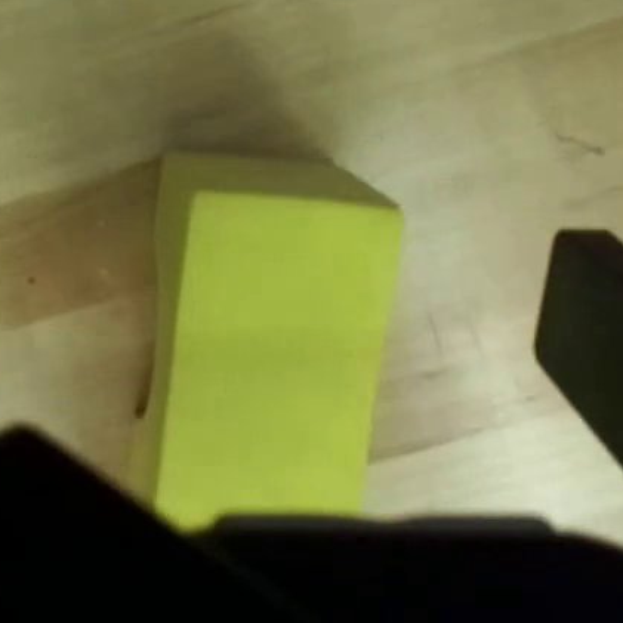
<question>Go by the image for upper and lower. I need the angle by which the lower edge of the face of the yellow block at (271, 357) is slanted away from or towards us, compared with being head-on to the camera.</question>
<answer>away by 23 degrees</answer>
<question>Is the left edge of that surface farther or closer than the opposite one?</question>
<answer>closer</answer>
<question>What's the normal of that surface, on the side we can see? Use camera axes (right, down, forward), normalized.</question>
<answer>(0.23, 0.34, -0.91)</answer>
